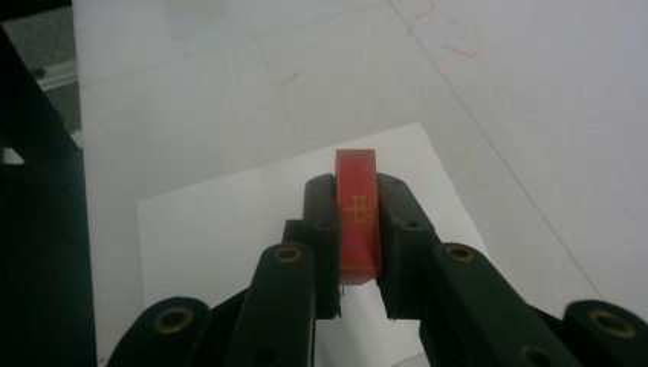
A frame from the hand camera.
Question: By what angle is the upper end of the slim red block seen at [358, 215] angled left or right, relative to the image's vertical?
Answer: 3 degrees left

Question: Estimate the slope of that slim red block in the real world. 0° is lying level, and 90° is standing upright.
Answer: 1 degree

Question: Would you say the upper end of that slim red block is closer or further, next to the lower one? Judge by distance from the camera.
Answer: Further

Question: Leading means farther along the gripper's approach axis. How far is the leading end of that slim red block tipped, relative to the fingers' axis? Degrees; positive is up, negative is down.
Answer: 47

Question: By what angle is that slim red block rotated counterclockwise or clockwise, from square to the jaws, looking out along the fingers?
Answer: 0 degrees

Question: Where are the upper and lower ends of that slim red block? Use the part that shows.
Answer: [354, 149] and [361, 283]

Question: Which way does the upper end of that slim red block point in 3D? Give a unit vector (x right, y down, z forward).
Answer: x=0.00, y=-0.91, z=0.42

